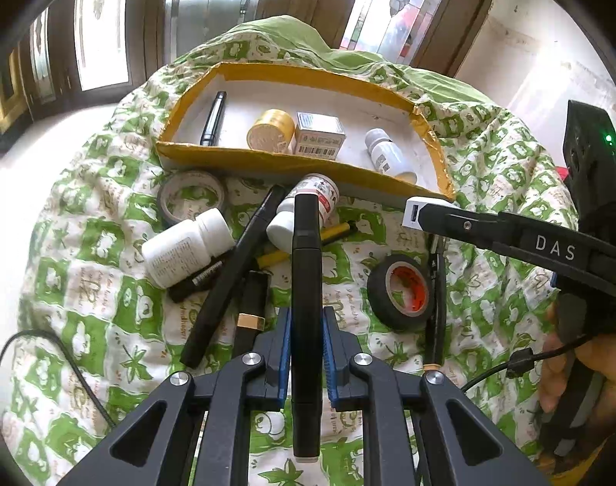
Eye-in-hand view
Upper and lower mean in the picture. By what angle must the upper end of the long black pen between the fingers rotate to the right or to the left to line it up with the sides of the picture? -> 0°
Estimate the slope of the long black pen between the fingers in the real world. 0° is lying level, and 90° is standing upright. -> 7°
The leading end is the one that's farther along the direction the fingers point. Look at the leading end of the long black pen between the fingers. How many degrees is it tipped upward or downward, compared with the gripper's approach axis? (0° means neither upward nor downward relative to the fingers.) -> 56° upward
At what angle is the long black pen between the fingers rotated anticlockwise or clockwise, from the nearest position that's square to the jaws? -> 0°
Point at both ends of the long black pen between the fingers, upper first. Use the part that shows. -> <306, 191> and <306, 460>
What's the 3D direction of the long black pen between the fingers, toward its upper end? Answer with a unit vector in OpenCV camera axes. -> x=0.00, y=-0.94, z=0.35
